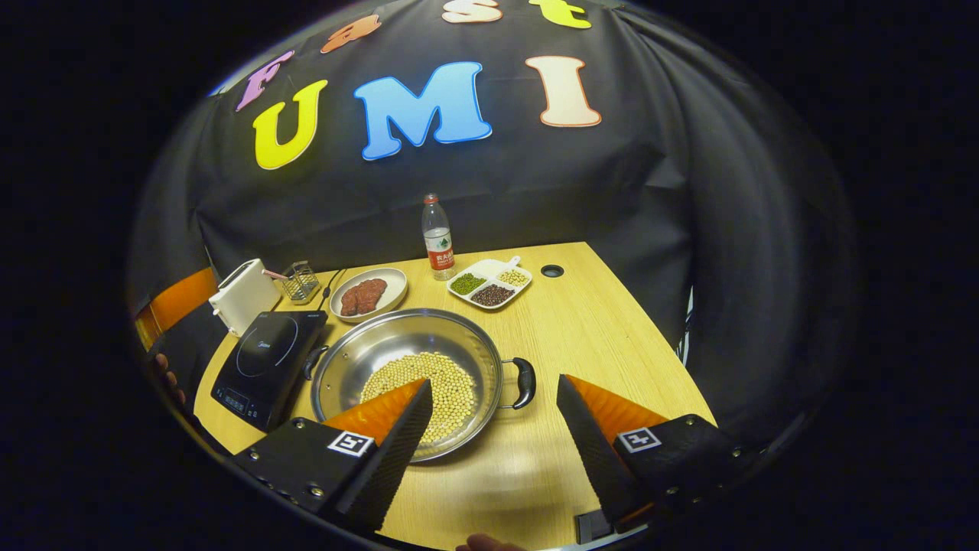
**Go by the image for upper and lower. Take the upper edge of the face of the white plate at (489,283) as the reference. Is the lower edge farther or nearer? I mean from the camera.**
nearer

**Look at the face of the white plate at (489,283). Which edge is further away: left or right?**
left

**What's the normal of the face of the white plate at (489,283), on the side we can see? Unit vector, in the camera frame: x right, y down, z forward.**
(-0.14, -0.80, -0.58)

